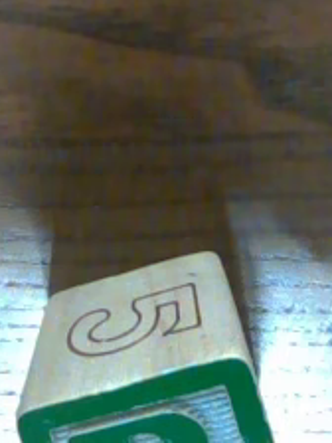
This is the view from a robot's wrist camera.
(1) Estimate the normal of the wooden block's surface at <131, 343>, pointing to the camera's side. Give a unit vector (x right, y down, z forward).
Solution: (-0.27, -0.87, -0.42)
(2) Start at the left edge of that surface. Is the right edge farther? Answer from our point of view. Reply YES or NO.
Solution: NO
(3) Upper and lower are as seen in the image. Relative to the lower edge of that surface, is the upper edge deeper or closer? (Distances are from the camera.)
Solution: deeper
